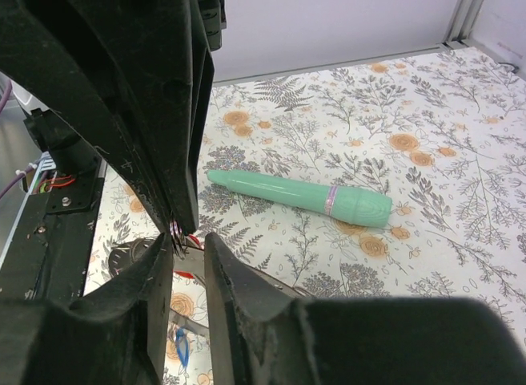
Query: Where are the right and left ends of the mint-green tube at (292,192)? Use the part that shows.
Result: (389,214) and (207,173)
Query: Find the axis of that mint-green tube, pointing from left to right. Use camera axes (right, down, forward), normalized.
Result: [0.93, 0.22, -0.30]
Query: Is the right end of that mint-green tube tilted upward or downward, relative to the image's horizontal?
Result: Down
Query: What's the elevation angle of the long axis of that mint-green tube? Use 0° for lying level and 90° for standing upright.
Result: 4°
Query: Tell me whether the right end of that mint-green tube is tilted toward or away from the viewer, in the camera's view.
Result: Toward
